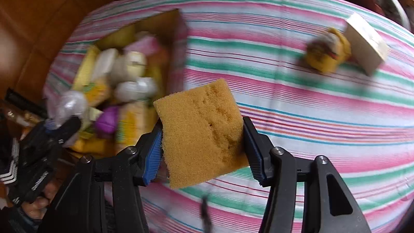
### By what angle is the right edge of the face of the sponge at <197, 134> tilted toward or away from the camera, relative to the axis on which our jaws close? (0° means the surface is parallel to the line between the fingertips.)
4° away

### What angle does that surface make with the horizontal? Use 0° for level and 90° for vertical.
19°

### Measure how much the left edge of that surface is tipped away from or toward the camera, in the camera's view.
2° toward

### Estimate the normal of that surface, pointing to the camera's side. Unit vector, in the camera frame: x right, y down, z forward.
(0.09, -0.22, -0.97)

